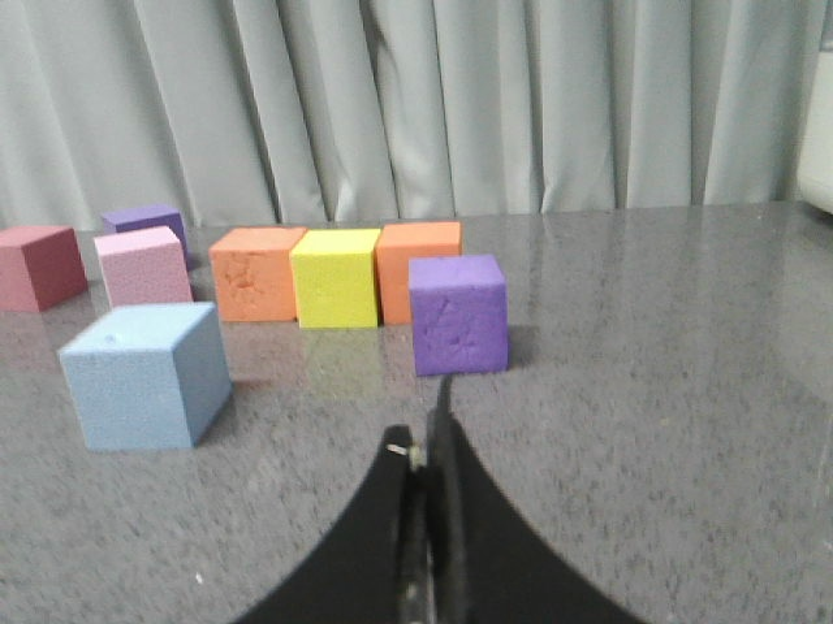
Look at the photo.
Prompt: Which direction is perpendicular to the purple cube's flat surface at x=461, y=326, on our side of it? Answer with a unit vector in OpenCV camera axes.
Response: [0.02, 0.38, -0.92]

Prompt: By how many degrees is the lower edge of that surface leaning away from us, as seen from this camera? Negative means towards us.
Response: 24

